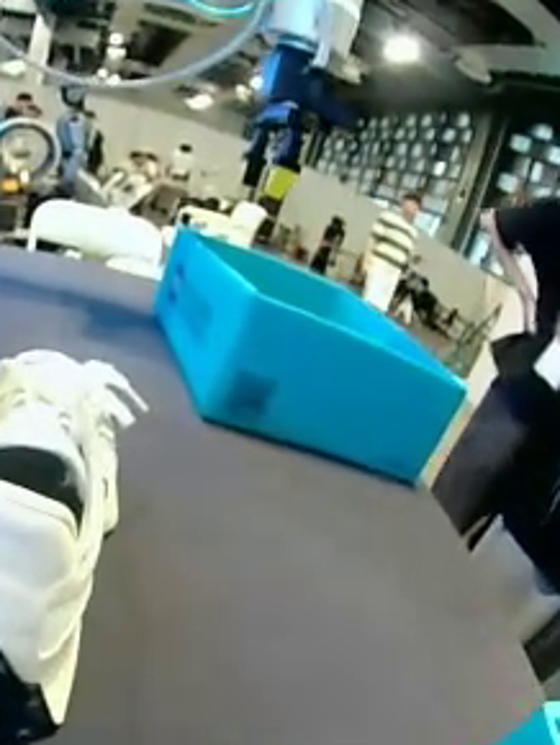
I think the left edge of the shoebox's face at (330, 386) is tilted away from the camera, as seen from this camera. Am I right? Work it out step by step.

Normal (right, down, forward): x=0.32, y=0.43, z=-0.84
Result: No.

